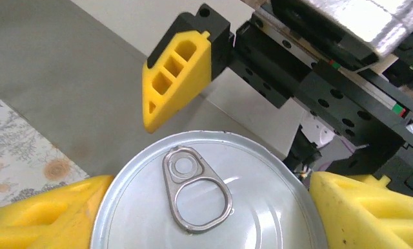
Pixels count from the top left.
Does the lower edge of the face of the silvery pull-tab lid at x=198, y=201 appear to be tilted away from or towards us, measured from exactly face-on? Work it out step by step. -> Normal (right, down, forward): [0.11, -0.51, -0.86]
Result: towards us
